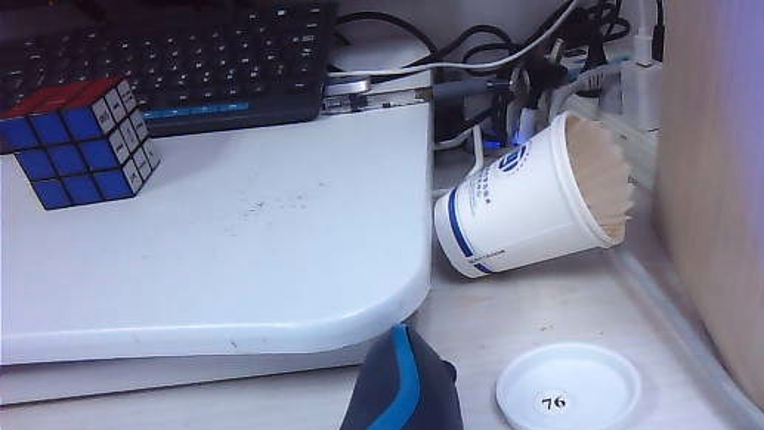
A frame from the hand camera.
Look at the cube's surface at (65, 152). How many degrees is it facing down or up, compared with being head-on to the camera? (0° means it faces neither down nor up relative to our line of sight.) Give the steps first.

Normal (right, down, forward): x=-0.01, y=0.47, z=-0.88
Result: Down by 27 degrees

